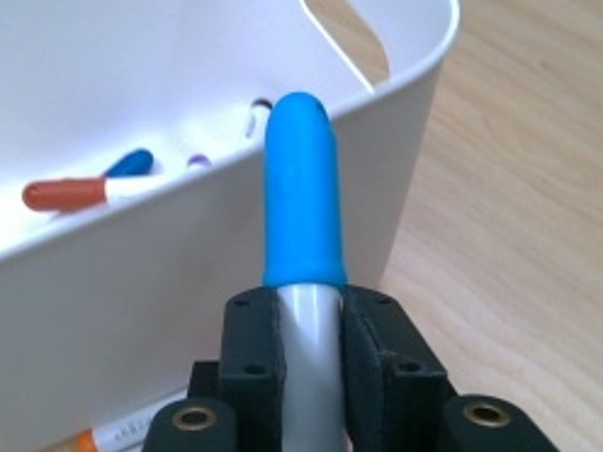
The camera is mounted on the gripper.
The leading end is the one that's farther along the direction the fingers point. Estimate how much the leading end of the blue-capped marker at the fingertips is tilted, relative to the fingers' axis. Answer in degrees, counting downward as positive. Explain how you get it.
Ends: upper x=298, y=93; lower x=304, y=287
Axis, lower to upper (right, down, forward): (-0.03, -0.94, 0.33)
Fingers: (-0.08, -0.19, 0.98)
Result: -60
